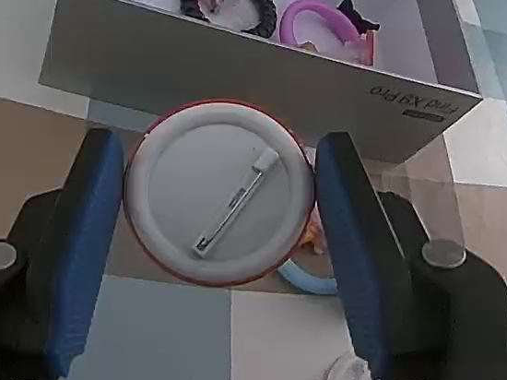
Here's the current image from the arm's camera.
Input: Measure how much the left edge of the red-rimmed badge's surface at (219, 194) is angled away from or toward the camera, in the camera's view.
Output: away from the camera by 4°
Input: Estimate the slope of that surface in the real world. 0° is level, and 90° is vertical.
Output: 32°
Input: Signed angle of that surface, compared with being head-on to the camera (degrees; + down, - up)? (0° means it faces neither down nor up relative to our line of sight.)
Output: -2
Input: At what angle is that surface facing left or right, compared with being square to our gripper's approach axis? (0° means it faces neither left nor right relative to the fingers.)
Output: left by 7°
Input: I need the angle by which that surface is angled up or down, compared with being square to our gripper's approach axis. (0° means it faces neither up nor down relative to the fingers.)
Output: up by 36°
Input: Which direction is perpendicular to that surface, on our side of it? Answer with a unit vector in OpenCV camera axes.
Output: (-0.01, -0.05, -1.00)
